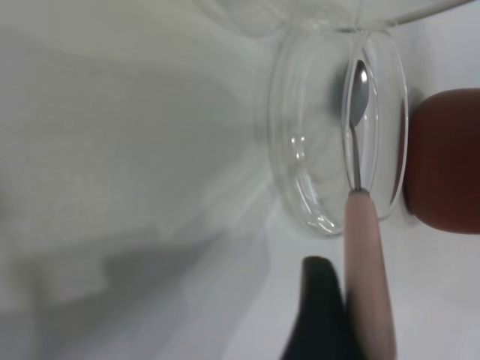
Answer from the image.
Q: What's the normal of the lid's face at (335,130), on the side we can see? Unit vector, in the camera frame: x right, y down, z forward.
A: (0.81, 0.04, -0.59)
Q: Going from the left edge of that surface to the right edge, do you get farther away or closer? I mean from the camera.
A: farther away
